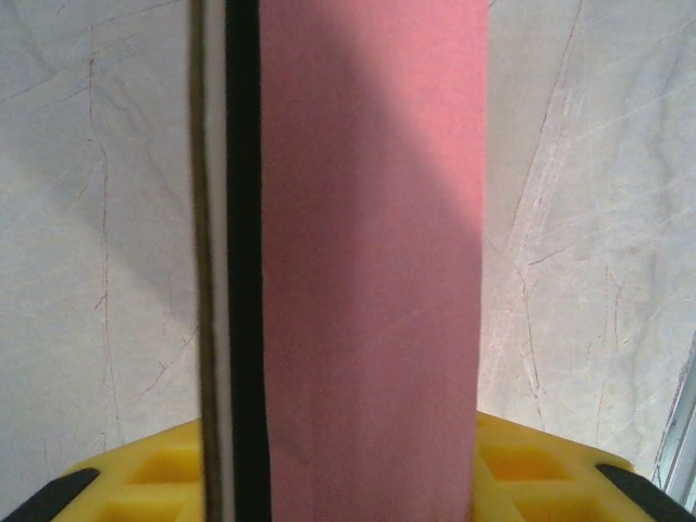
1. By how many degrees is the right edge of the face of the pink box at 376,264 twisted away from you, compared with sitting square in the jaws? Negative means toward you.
2
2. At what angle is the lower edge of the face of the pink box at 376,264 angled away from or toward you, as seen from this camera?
away by 6°
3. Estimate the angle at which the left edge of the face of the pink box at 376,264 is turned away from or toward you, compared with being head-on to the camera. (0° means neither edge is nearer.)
toward by 6°
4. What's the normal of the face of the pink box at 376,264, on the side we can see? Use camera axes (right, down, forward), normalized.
[0.04, 0.10, -0.99]
